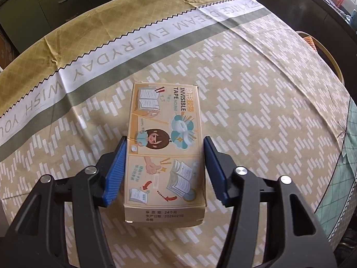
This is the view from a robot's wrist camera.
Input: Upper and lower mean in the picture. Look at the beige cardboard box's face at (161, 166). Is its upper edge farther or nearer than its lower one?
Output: farther
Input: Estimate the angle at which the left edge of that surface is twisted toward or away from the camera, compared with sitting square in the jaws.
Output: toward by 2°
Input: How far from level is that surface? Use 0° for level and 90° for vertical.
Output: 4°
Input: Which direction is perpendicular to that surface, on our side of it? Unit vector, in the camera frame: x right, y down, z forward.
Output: x=0.11, y=-0.34, z=-0.93
